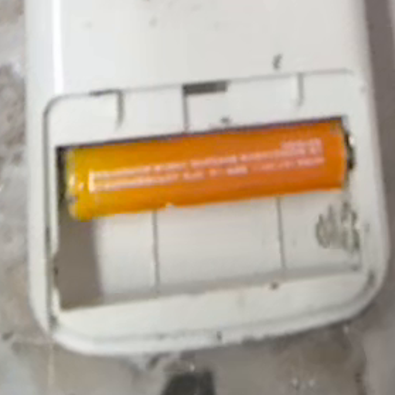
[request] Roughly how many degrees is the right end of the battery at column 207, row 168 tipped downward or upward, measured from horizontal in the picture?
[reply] 7° up.
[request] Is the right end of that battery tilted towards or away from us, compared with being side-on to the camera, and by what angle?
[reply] 1° away.
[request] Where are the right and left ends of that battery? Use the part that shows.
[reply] column 347, row 150 and column 62, row 187
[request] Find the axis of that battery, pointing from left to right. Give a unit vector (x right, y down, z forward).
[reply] [0.99, -0.10, 0.01]
